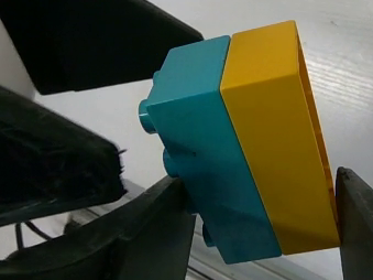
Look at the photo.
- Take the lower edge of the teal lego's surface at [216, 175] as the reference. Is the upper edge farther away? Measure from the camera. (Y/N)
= N
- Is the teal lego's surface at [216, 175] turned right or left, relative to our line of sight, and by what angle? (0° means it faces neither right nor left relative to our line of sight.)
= 12 degrees left.
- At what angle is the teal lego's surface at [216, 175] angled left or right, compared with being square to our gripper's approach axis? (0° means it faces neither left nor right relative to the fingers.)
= 2 degrees left.
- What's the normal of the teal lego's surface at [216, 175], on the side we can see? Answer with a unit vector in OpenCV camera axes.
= x=-0.21, y=0.59, z=-0.78
